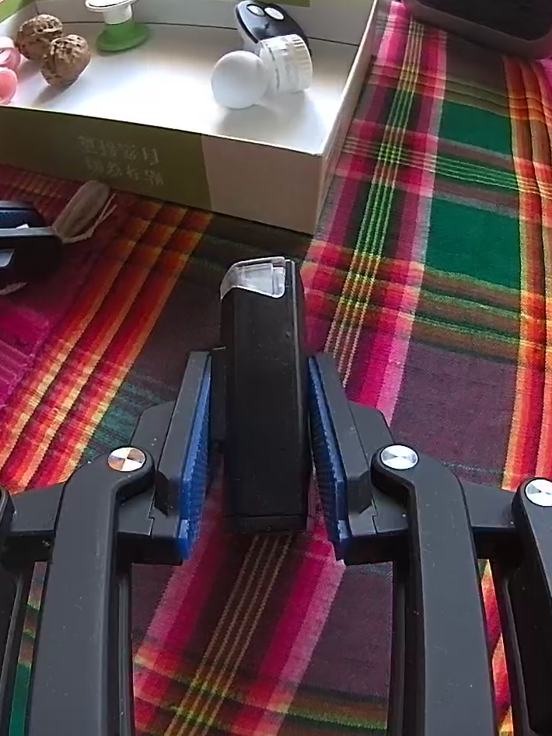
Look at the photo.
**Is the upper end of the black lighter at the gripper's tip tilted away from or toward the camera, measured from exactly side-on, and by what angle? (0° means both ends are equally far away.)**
18 degrees away

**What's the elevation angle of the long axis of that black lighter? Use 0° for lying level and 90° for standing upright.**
5 degrees

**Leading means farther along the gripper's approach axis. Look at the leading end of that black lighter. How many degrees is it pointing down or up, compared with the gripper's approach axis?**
41 degrees up

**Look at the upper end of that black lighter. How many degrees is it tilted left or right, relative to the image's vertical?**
1 degree left

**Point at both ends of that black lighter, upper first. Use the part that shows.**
260,258 and 266,532

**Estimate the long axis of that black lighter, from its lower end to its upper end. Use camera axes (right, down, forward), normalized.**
[-0.03, -0.94, 0.34]

